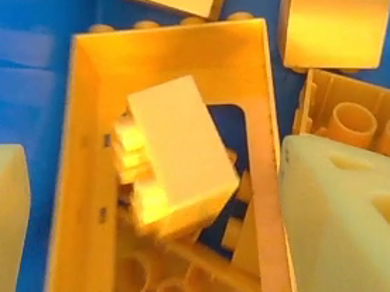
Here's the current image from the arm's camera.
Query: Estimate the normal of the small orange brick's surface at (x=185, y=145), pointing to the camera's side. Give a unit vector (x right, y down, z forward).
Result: (0.14, -0.24, -0.96)
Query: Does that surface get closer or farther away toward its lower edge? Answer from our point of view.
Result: closer
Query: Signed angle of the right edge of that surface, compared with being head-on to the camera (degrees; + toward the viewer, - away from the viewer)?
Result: -8
